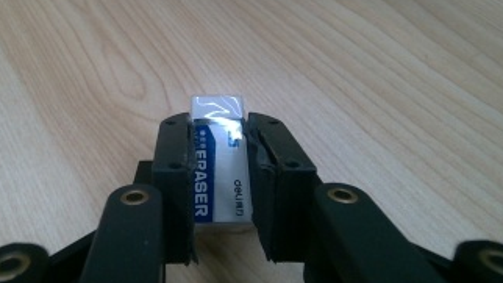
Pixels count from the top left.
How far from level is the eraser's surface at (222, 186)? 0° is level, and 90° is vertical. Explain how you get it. Normal (right, down, forward): (0.11, -0.22, -0.97)
Up: (0.17, -0.44, -0.88)
Result: 14 degrees
